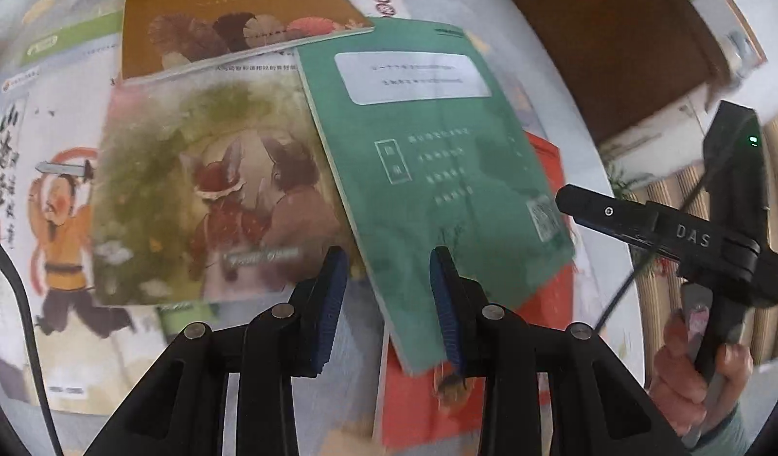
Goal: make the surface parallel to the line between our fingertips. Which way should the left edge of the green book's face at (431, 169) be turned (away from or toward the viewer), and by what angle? Turn it 22° away from the viewer
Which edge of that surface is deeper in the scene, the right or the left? The right edge
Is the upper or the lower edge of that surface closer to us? The lower edge
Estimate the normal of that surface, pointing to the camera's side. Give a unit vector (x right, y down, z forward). [0.40, -0.20, -0.89]
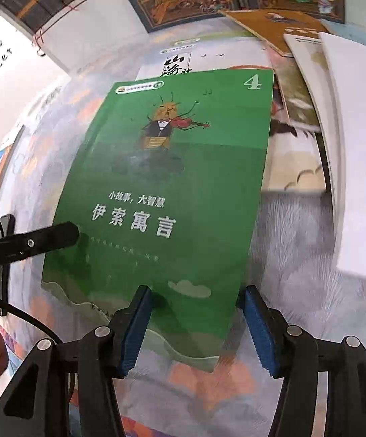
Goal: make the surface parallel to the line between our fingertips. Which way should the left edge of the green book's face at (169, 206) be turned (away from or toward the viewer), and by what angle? Turn it 15° toward the viewer
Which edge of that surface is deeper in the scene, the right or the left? The left edge
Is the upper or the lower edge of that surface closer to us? The lower edge
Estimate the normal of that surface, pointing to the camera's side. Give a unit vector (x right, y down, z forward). [-0.31, -0.22, -0.92]
